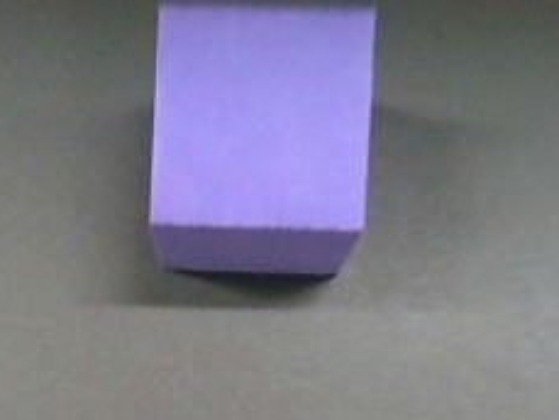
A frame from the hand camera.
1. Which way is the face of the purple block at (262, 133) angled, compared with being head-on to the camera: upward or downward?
up
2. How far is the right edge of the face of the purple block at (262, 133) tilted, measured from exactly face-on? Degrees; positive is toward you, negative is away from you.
-2
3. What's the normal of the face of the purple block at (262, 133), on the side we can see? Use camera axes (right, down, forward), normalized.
x=0.05, y=-0.26, z=-0.96
